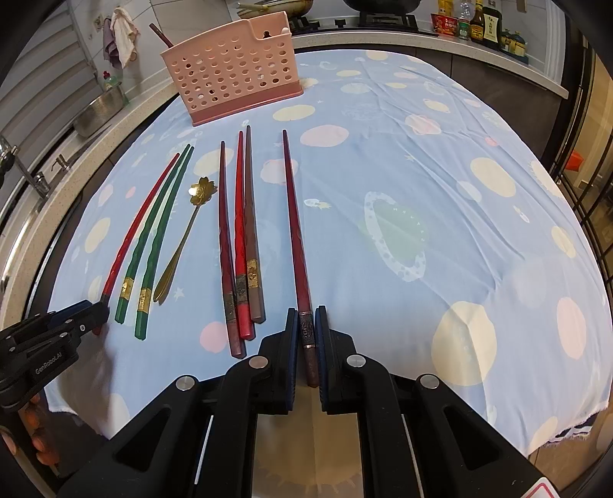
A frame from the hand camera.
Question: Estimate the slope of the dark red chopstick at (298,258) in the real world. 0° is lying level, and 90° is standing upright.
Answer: 2°

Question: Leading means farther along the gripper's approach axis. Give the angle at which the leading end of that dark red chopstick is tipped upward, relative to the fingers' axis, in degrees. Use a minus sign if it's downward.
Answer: 41

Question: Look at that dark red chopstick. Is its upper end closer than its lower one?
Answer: No

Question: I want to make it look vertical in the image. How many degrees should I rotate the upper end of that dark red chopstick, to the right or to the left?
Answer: Turn it right by 7°

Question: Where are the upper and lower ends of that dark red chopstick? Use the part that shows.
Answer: (284,129) and (315,387)

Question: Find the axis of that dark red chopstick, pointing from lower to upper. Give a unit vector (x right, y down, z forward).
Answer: x=-0.12, y=-0.80, z=0.58

